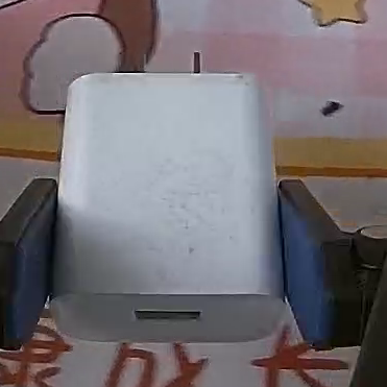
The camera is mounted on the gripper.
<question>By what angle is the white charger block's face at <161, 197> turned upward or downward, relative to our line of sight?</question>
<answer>26 deg up</answer>
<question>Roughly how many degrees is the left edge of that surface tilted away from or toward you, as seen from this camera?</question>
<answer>2 deg away</answer>
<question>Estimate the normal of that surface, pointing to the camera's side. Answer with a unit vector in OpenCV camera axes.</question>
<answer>(0.01, -0.45, -0.89)</answer>
